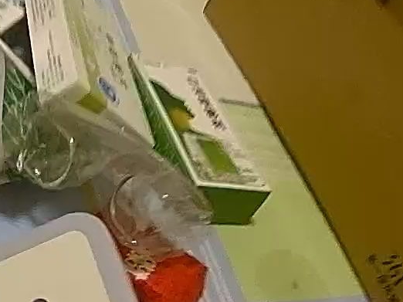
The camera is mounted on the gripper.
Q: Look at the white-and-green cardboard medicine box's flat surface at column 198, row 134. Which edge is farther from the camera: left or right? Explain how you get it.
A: Normal (right, down, forward): [0.49, -0.70, -0.53]
Result: right
